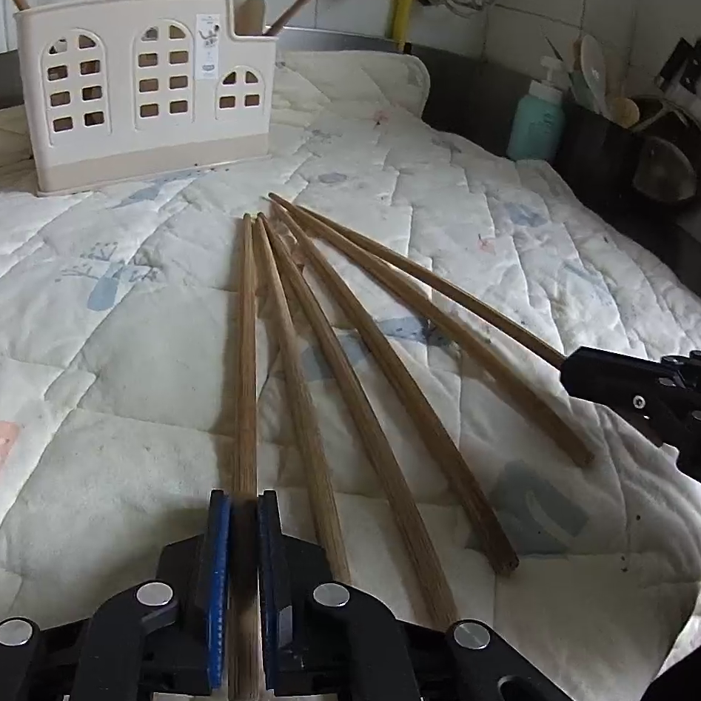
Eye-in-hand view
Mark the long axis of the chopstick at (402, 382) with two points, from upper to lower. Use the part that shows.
(273, 203) and (512, 572)
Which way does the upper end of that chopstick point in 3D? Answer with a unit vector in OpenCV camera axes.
[-0.41, -0.66, 0.63]
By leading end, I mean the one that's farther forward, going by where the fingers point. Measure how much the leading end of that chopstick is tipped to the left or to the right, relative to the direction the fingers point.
18 degrees left
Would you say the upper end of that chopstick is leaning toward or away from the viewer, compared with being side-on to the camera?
away
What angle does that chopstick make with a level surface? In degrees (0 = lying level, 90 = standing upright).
0 degrees
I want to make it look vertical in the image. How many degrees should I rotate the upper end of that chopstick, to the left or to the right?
turn it 33 degrees right
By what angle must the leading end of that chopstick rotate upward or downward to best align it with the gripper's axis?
turn it 32 degrees down
